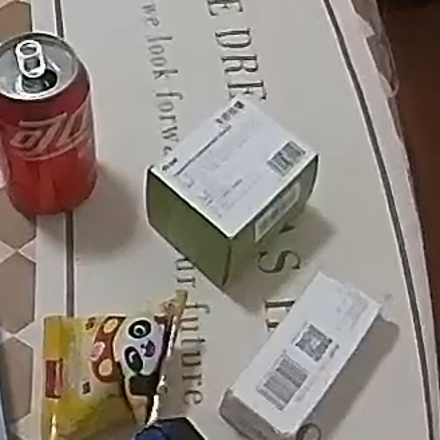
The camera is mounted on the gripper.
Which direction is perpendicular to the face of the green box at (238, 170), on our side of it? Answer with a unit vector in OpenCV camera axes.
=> x=0.09, y=-0.53, z=-0.85
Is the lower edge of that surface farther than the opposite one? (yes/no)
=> no
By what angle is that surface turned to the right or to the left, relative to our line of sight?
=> to the right by 7°
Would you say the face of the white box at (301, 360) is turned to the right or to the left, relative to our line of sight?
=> to the right
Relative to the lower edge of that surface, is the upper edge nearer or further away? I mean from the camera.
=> further away
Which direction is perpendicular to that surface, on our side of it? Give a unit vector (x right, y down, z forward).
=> x=0.07, y=-0.57, z=-0.82
